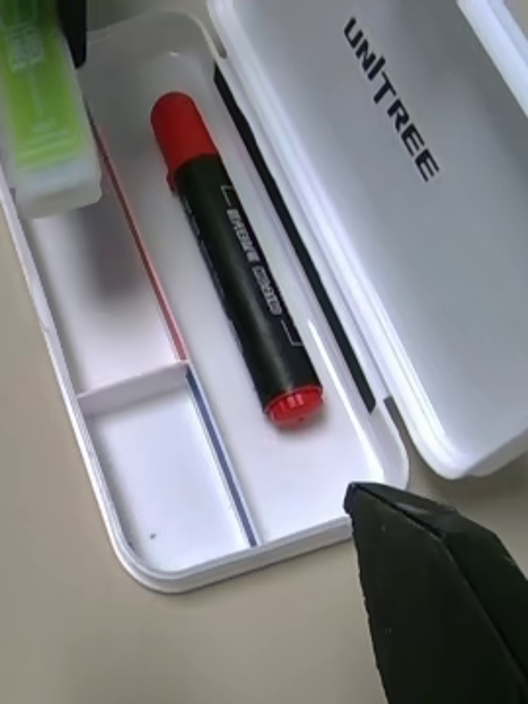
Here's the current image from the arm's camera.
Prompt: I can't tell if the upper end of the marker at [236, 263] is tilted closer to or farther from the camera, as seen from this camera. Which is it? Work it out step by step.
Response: Ends: upper [166, 95]; lower [302, 422]
Axis, lower to upper (right, down, forward): (-0.35, -0.85, 0.39)
Result: farther from the camera

